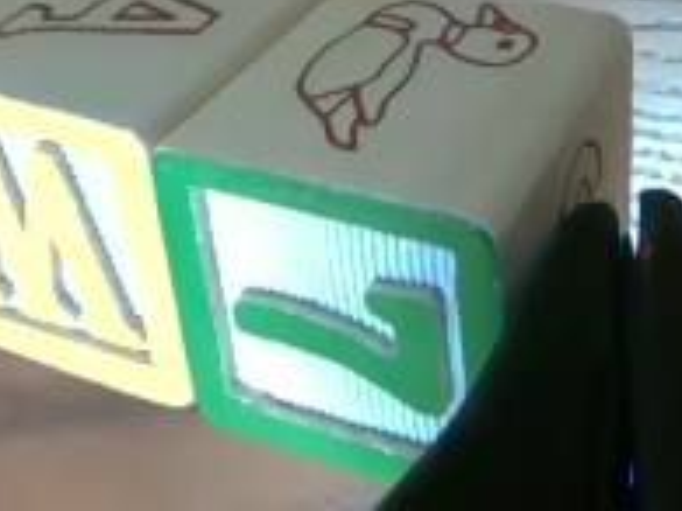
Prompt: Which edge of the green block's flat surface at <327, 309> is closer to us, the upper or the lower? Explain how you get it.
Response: Normal (right, down, forward): x=-0.49, y=0.53, z=-0.69
Result: the upper edge

